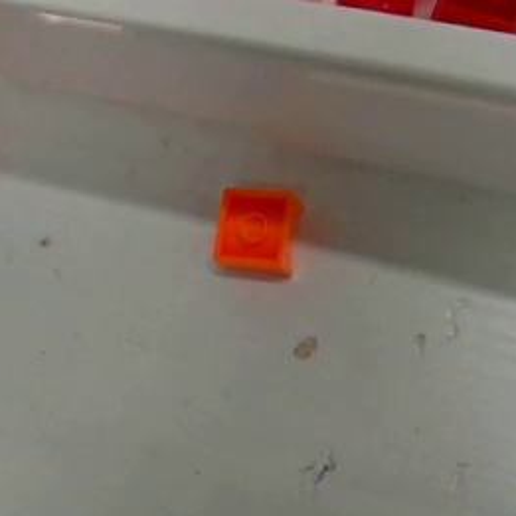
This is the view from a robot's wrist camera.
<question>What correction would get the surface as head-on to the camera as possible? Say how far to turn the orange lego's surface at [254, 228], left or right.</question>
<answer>turn it right by 13°</answer>
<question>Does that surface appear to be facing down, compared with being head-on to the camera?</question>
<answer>no</answer>
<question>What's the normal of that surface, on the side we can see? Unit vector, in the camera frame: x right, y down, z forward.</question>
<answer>(-0.22, -0.22, -0.95)</answer>
